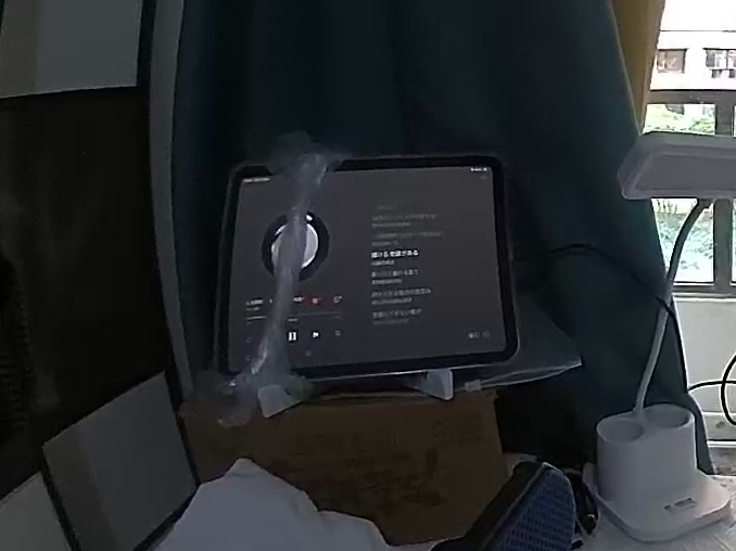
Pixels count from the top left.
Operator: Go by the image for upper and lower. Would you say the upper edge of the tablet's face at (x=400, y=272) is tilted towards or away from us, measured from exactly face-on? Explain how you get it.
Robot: Normal (right, down, forward): [-0.11, -0.38, -0.92]
Result: away
